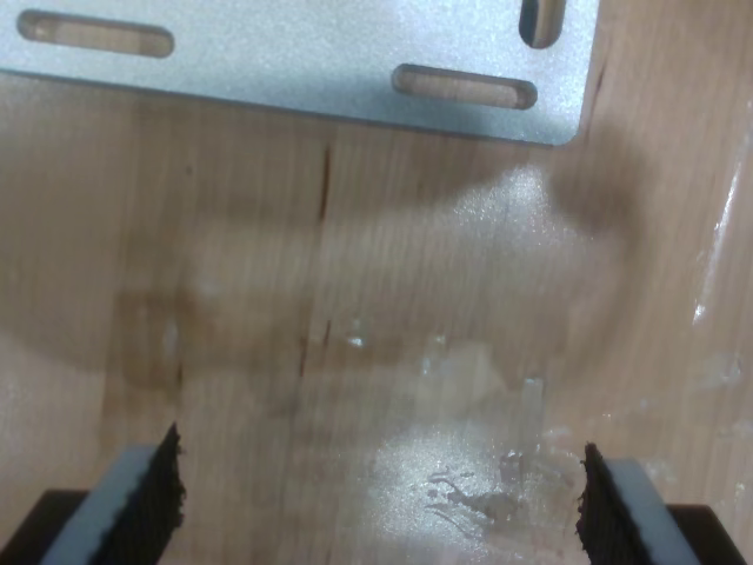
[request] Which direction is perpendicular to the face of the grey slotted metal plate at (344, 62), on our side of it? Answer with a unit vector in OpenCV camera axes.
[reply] x=0.04, y=0.19, z=-0.98
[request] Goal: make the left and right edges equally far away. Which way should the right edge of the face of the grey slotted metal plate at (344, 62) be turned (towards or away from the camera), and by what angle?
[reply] 0 degrees
